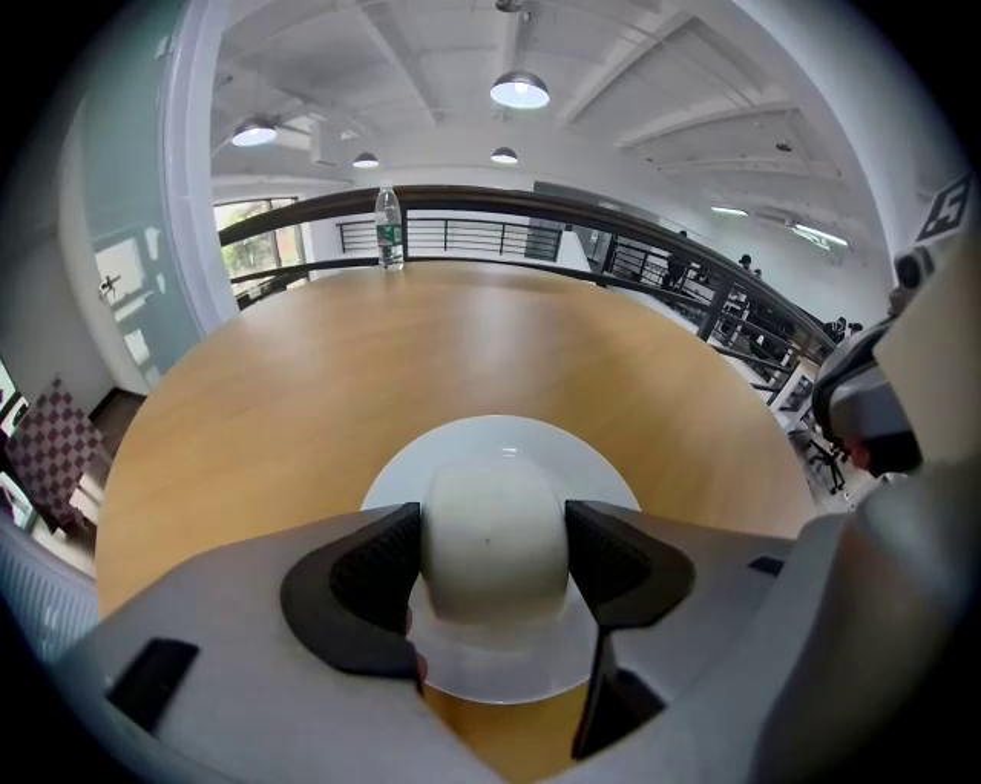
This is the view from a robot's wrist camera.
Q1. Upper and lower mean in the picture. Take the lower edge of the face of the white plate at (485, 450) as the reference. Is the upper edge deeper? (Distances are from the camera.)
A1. Yes

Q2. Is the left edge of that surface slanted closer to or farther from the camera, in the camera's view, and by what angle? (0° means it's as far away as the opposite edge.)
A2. 4° closer

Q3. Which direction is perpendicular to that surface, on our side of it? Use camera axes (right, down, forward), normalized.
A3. [0.07, -0.78, -0.63]

